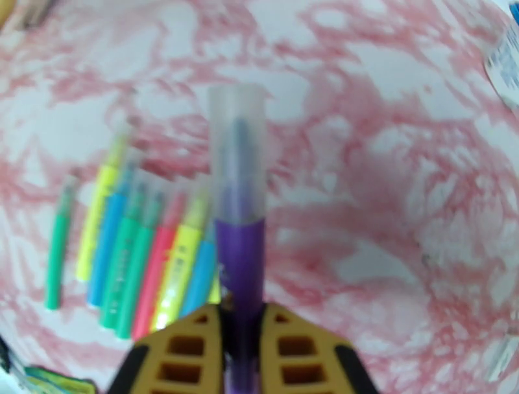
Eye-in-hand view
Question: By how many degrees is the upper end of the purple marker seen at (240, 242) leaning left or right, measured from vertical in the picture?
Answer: Left by 1°.

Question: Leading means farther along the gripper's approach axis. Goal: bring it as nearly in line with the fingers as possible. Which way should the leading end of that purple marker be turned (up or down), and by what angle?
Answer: Turn it down by 73°.

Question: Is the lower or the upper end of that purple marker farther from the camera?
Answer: The lower end.

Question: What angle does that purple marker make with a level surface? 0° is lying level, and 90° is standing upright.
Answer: 17°.

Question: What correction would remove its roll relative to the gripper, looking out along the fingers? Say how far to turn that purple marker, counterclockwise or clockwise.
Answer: 0°.

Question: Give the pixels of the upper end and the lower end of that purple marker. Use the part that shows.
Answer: (237, 84) and (245, 393)

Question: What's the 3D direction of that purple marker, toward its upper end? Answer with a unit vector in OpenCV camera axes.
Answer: [-0.01, -0.98, -0.21]

